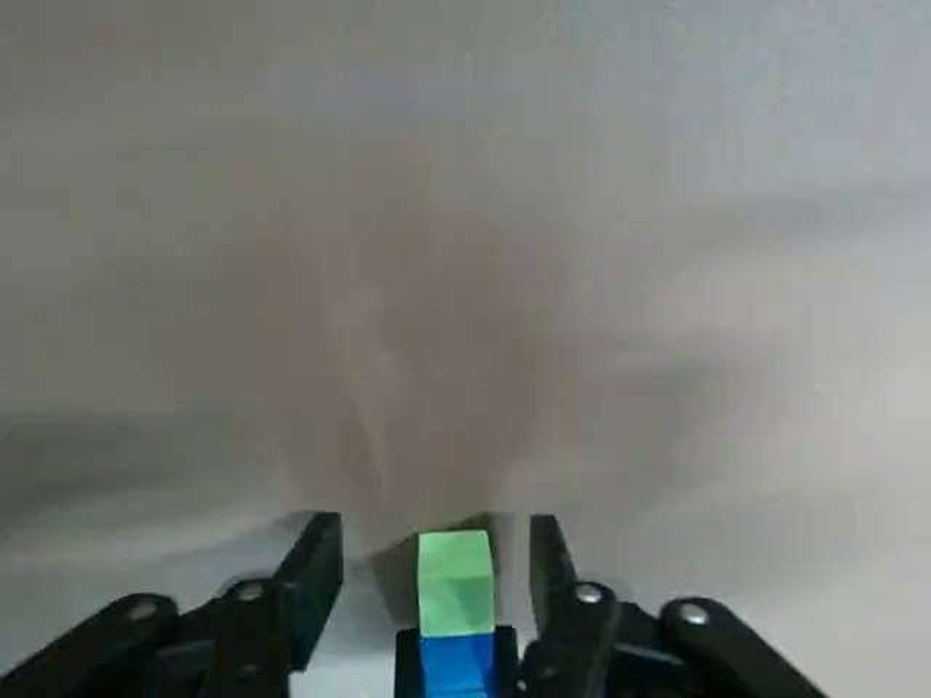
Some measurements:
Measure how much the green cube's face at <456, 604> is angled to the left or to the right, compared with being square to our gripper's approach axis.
Right by 3 degrees
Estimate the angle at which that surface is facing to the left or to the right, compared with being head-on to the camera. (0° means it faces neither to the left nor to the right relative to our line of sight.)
Right by 1 degree
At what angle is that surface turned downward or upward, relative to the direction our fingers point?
Down by 5 degrees
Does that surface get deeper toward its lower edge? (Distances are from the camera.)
Yes
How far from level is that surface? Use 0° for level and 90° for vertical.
7 degrees
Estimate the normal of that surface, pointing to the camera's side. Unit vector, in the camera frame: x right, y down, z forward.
(0.03, 0.20, -0.98)
